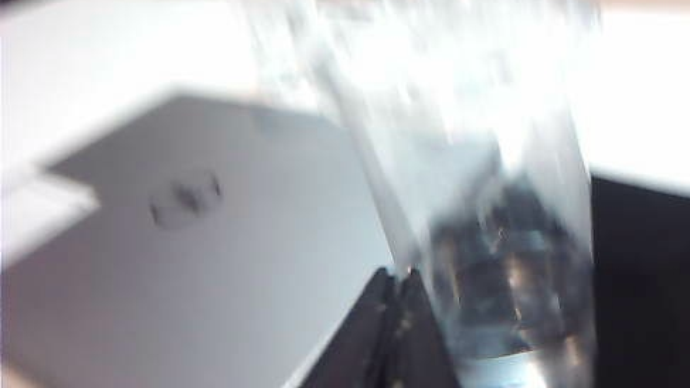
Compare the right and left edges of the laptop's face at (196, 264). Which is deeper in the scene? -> left
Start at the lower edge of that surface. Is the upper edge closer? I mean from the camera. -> no
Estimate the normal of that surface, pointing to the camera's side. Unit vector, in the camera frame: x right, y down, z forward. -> x=-0.25, y=-0.80, z=-0.55
